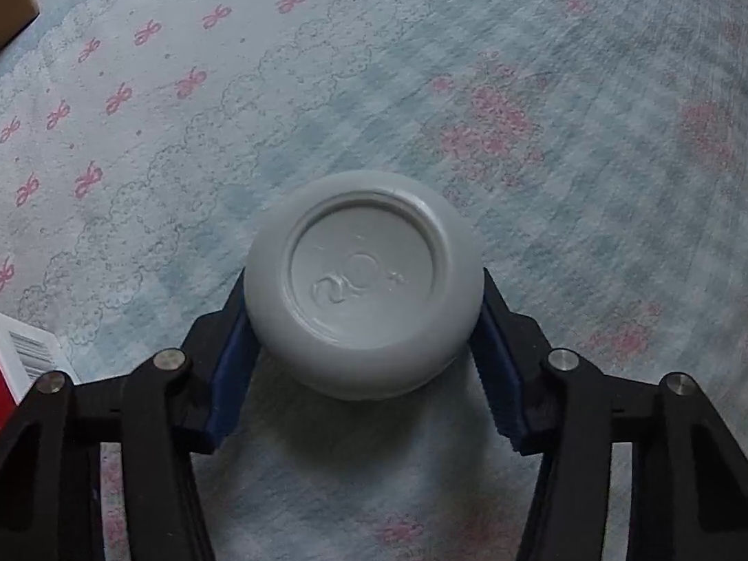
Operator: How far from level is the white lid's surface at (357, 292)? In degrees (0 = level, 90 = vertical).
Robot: 1 degree.
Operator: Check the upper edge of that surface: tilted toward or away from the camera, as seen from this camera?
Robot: Away.
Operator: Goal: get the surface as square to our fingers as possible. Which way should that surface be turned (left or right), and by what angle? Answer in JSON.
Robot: {"turn": "right", "degrees": 2}
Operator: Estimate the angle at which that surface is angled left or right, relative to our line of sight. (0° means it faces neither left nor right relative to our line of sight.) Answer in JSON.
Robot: {"direction": "left", "degrees": 2}
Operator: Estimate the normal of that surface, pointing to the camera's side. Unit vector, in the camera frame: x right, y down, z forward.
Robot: [0.00, -0.21, -0.98]
